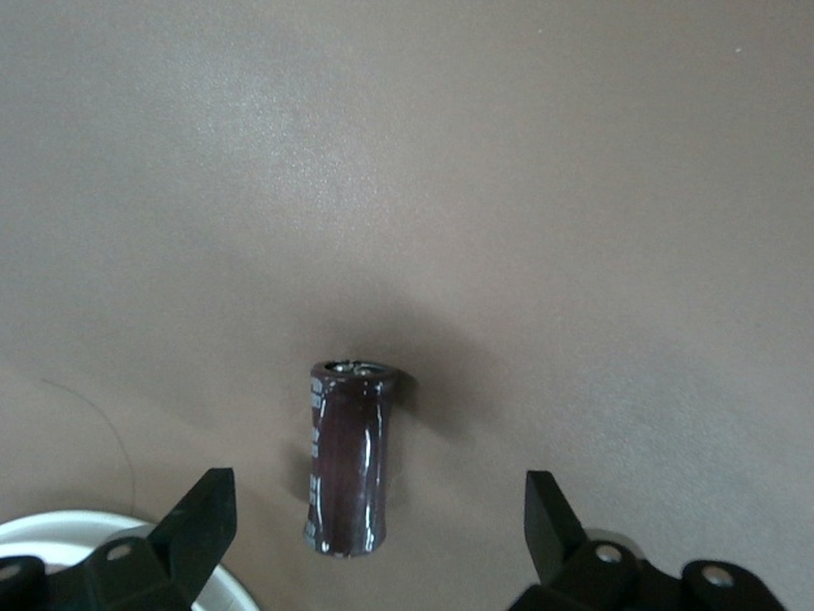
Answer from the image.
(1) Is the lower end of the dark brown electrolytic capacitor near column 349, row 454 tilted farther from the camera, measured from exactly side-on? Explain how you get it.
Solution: Ends: lower column 345, row 556; upper column 352, row 360
Axis, upper to lower (right, down, forward): x=-0.05, y=1.00, z=0.08
Result: Yes
